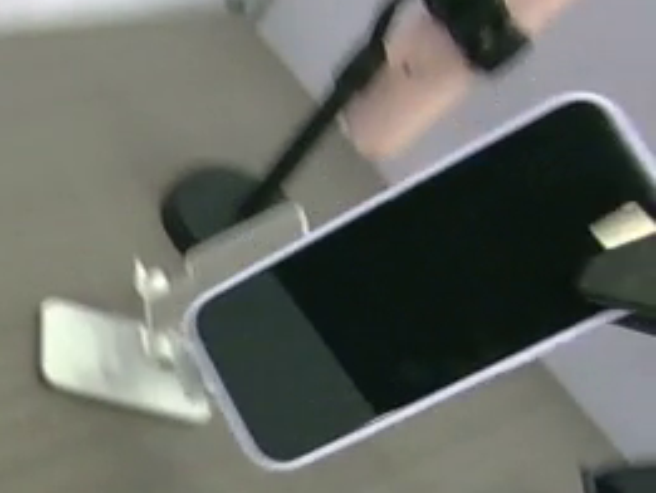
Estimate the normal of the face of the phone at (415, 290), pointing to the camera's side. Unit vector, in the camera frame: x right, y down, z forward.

[-0.02, -0.26, -0.97]

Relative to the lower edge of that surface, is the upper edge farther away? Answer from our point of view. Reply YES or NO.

YES

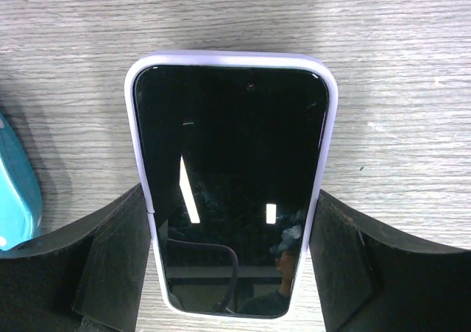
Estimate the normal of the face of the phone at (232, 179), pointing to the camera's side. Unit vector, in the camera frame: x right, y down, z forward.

[-0.05, 0.47, -0.88]

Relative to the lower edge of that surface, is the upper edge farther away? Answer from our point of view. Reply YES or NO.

NO

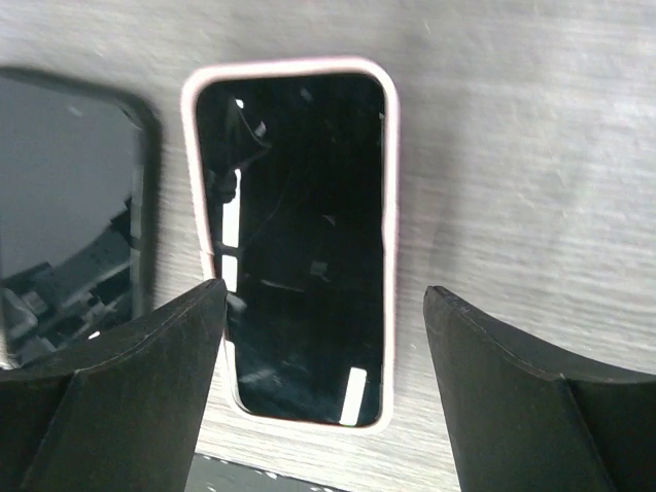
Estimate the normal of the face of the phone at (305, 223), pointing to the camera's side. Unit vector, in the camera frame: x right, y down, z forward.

[-0.14, 0.32, -0.94]

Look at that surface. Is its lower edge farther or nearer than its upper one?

Farther

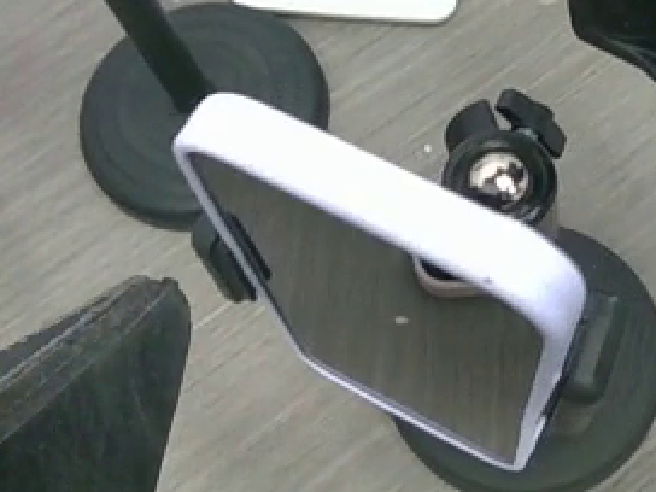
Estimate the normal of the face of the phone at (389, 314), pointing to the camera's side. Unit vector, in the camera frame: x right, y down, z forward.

[-0.50, 0.82, -0.27]

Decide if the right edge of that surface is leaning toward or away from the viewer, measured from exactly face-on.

Toward

